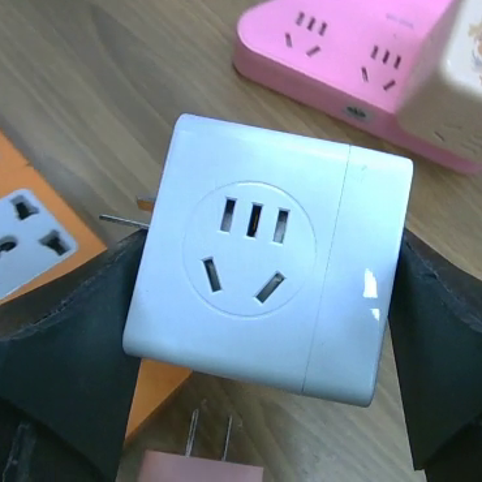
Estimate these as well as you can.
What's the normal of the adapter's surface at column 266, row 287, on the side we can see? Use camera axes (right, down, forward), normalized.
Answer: (-0.12, -0.08, -0.99)
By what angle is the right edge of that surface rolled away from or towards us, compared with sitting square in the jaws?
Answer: 1 degree towards us
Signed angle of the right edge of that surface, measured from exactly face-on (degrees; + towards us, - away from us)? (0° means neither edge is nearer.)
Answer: 4
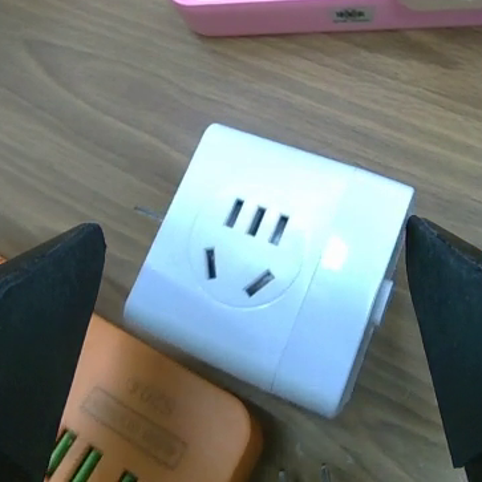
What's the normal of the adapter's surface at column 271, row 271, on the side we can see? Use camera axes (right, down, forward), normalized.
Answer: (-0.29, -0.20, -0.94)
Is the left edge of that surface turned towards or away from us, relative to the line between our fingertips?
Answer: away from us
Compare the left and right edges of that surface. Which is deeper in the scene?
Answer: the left edge
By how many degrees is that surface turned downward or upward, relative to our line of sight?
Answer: 9 degrees upward
